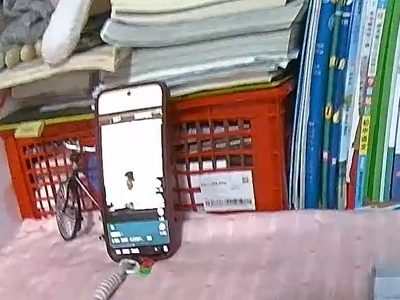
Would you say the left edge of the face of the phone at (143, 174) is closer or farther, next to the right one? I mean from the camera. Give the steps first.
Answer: Normal (right, down, forward): x=-0.28, y=0.12, z=-0.95
Result: Farther
